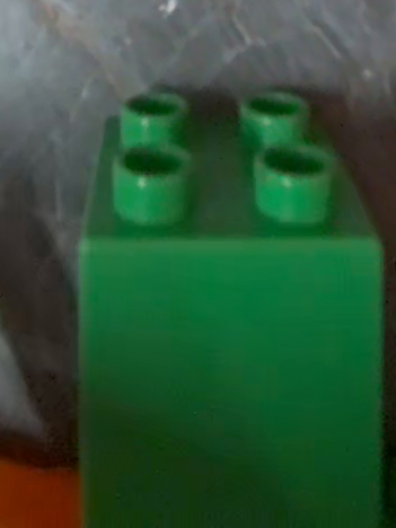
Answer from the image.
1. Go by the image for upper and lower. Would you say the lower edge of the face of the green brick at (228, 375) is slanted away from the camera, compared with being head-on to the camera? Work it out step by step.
Normal (right, down, forward): (0.03, 0.49, -0.87)
Result: yes
